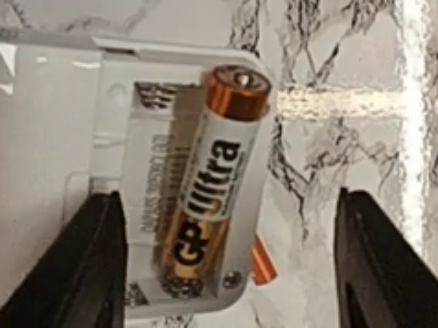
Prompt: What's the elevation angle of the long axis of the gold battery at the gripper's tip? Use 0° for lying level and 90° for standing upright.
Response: 23 degrees

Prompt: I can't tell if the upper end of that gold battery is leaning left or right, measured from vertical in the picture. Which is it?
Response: Right

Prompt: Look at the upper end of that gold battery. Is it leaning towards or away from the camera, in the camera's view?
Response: Towards

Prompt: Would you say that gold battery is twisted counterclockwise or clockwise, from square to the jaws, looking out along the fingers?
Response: Clockwise

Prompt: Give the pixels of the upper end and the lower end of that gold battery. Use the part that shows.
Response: (247, 67) and (177, 296)

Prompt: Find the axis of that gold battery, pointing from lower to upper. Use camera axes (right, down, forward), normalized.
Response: (0.25, -0.83, -0.50)

